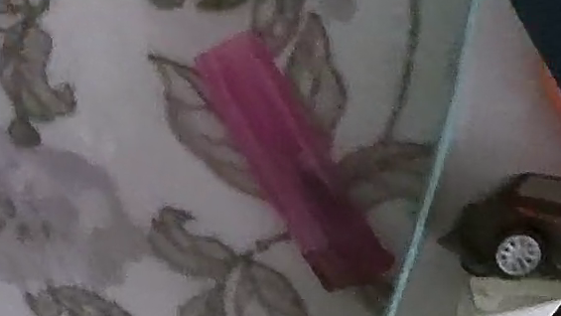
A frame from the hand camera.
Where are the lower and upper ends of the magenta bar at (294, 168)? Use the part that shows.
(368, 289) and (224, 40)

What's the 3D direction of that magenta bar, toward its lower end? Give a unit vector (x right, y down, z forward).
(0.46, 0.88, 0.11)

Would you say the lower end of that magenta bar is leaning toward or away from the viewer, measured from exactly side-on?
away

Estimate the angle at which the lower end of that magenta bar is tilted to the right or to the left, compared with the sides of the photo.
right by 30 deg

